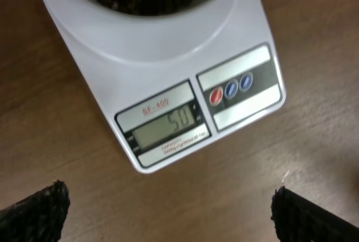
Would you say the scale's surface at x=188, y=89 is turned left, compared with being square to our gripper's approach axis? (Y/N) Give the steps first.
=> Normal (right, down, forward): (0.21, 0.25, -0.95)
Fingers: (-0.02, -0.44, 0.90)
Result: N
